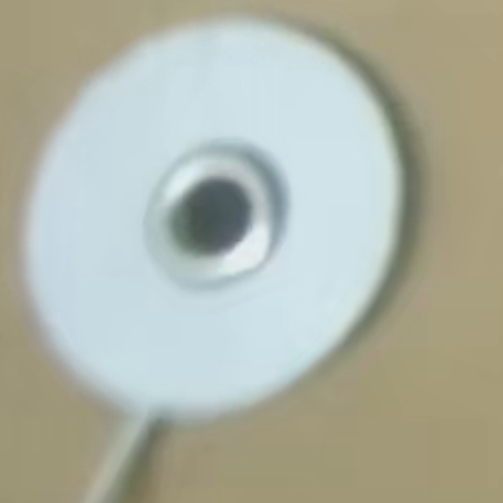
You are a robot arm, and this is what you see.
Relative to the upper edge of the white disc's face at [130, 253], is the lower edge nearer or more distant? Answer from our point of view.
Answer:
more distant
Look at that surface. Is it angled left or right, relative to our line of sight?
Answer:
left
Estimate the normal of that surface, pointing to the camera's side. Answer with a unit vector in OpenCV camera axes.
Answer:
[-0.53, 0.21, -0.82]
